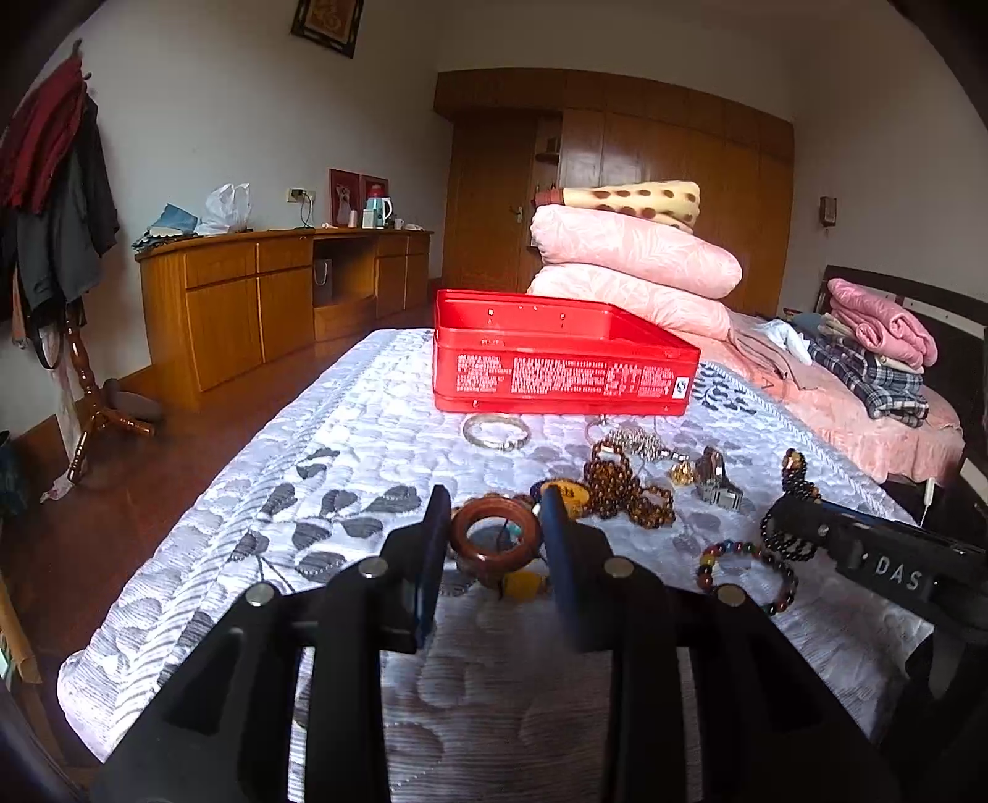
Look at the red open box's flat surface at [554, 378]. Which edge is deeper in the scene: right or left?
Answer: Right
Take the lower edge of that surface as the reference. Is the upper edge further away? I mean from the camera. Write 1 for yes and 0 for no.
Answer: 0
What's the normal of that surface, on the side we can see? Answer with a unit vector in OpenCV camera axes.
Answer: [0.14, 0.41, -0.90]
